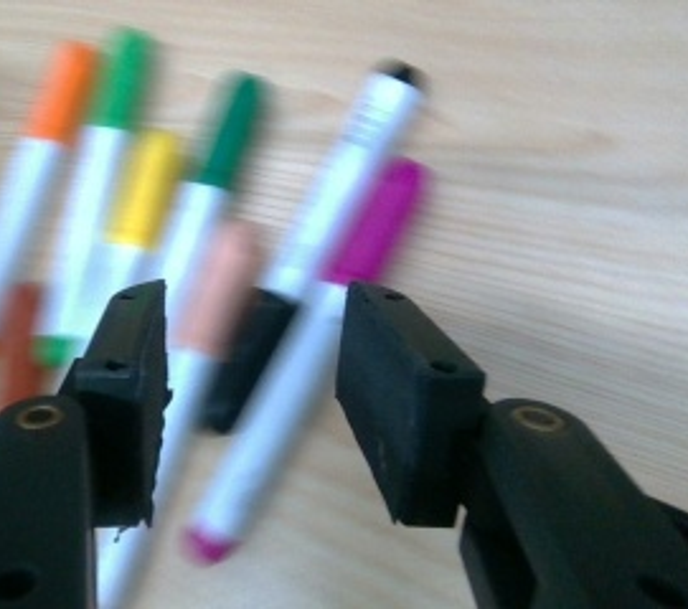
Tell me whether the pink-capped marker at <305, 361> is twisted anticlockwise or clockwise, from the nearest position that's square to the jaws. Clockwise.
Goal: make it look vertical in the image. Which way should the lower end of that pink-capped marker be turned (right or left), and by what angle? Turn it right by 27°.
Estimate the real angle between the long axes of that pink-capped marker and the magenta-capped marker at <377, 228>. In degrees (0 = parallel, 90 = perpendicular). 3°.
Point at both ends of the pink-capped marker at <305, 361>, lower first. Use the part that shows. <200, 562> and <409, 160>
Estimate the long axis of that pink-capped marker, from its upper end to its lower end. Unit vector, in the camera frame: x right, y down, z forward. x=-0.44, y=0.88, z=-0.19
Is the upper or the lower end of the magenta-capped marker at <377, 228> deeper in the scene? The upper end.
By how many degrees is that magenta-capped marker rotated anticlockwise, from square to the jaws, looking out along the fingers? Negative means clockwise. -32
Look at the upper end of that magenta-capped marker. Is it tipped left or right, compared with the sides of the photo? Right.
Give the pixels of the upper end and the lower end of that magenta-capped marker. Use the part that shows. <413, 161> and <343, 291>
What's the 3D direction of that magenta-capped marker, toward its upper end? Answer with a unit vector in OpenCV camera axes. x=0.45, y=-0.86, z=0.23
